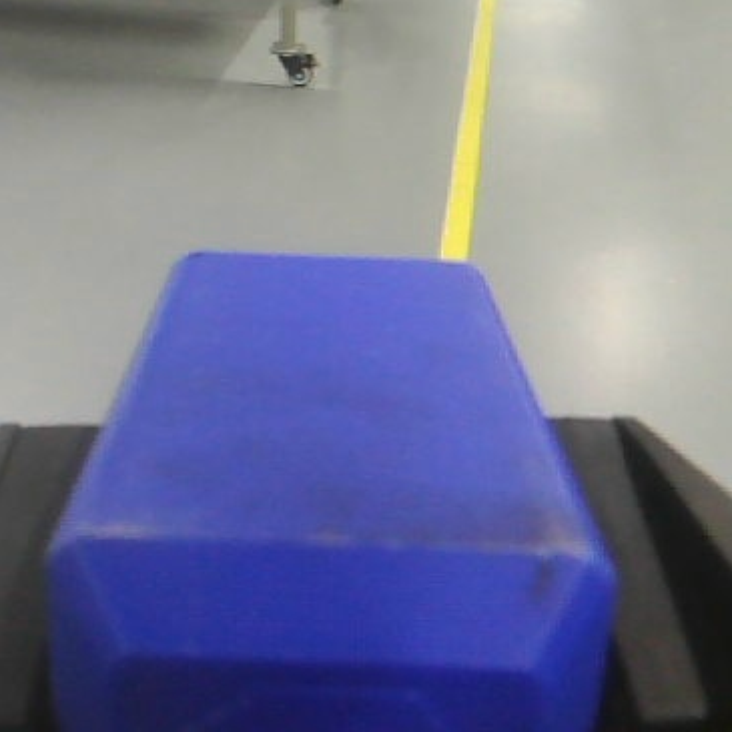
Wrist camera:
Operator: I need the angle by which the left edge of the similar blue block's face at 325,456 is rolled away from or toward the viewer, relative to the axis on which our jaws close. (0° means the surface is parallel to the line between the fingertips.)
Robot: 2 degrees away from the viewer
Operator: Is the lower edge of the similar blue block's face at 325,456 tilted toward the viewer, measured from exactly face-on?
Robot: Yes
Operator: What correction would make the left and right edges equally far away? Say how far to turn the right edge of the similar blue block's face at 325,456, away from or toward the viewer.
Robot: Turn it 1 degree away from the viewer
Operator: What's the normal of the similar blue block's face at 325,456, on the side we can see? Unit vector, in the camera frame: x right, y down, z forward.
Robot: x=0.01, y=-0.87, z=-0.50
